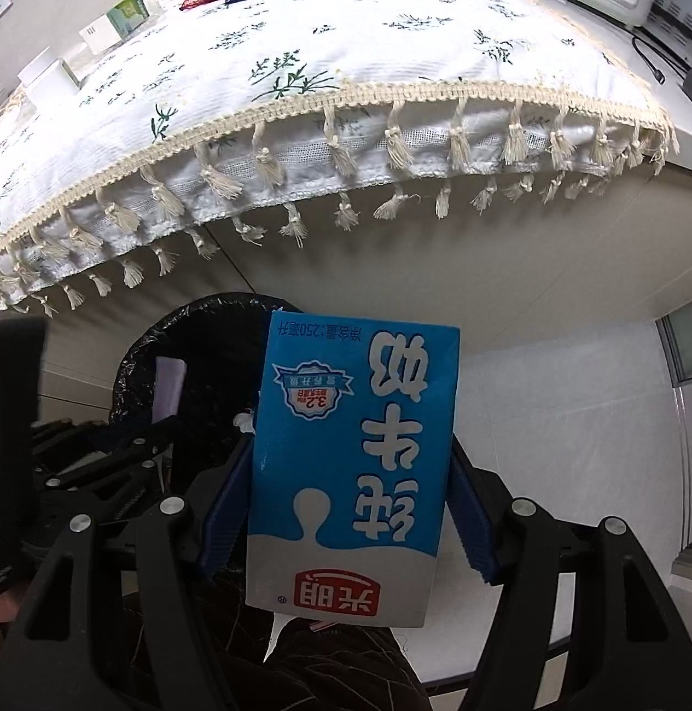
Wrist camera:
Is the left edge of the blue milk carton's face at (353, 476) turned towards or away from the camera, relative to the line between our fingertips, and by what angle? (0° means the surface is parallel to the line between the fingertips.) 2° away.
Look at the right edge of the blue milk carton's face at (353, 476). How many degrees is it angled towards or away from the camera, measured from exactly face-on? 2° towards.
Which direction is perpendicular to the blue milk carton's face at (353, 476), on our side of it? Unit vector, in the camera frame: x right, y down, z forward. (-0.05, -0.19, -0.98)
